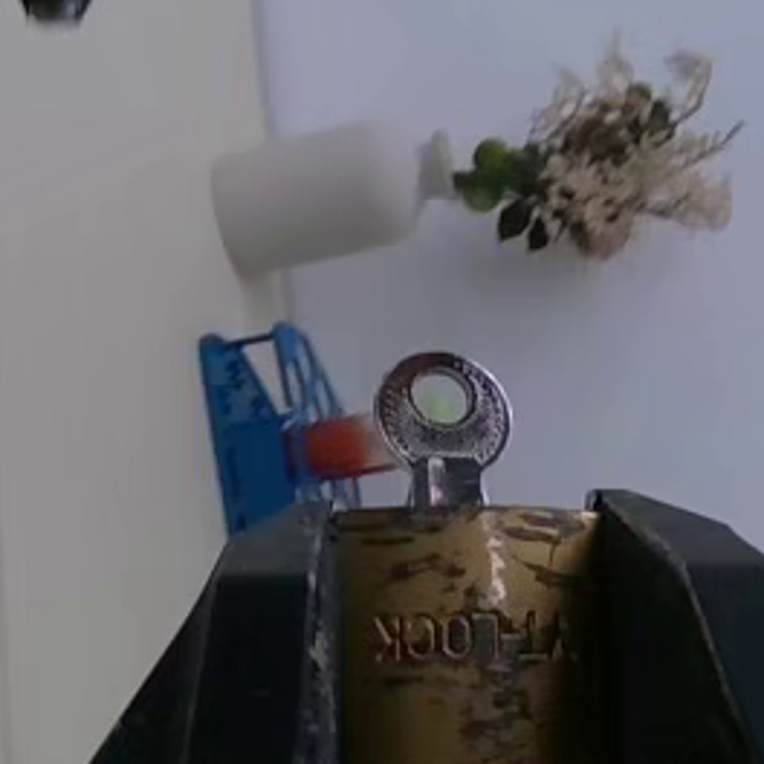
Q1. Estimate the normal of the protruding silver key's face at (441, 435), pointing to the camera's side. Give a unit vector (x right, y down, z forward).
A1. (0.03, -0.40, -0.92)

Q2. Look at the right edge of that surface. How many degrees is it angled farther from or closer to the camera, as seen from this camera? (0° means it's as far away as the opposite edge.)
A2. Farther by 5 degrees.

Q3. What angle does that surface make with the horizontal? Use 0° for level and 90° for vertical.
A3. 73 degrees.

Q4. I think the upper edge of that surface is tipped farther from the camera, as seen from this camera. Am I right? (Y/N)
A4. Y

